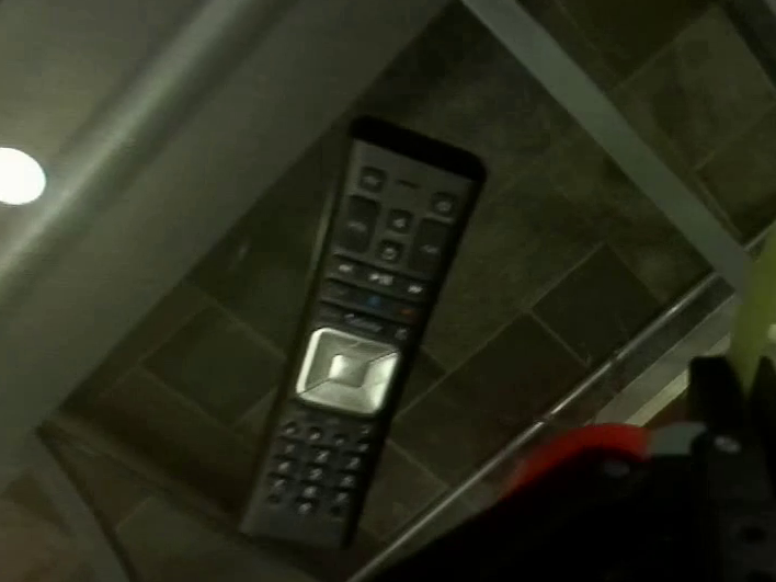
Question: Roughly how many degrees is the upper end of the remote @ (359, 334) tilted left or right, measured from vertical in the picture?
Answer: right by 17°

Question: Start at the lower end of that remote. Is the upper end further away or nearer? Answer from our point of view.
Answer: nearer

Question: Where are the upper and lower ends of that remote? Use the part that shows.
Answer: (421, 134) and (294, 544)

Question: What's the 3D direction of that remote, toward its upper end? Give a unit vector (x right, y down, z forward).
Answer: [0.27, -0.87, -0.41]

